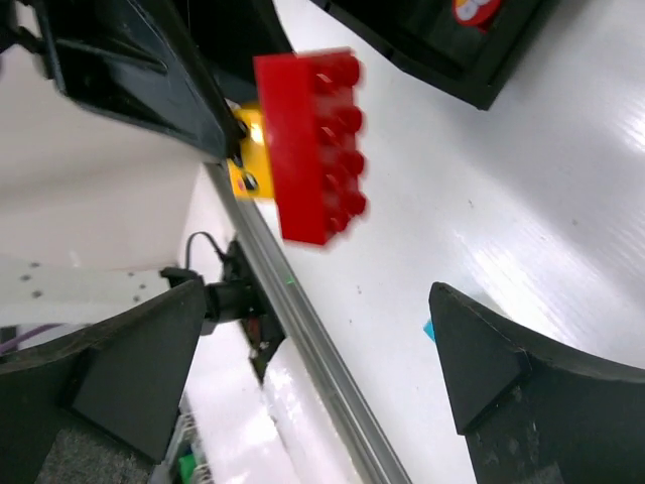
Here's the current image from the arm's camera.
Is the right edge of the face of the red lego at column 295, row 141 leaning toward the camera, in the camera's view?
Yep
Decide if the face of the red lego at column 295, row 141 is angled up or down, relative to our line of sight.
Down
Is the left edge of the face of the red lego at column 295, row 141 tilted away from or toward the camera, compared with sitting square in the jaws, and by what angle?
Away by 25°
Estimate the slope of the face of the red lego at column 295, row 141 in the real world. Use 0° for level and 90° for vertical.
31°
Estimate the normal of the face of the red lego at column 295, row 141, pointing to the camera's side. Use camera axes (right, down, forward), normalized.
x=-0.44, y=0.40, z=-0.80
